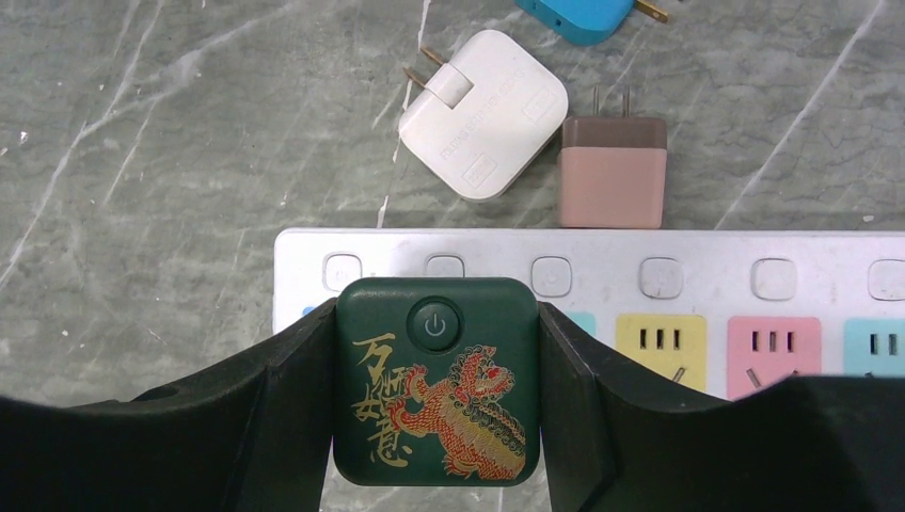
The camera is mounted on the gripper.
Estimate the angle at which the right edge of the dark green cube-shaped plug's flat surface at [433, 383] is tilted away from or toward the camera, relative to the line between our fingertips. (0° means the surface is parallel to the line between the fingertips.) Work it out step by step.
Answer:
Normal (right, down, forward): (-0.05, -0.14, -0.99)
Line between the fingertips: (1.00, 0.00, -0.02)
Result: Toward the camera by 2°
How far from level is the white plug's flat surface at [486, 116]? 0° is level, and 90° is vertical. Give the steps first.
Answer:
Normal (right, down, forward): (-0.12, -0.01, -0.99)
Up: (-0.11, 0.00, -0.99)
Result: 1°
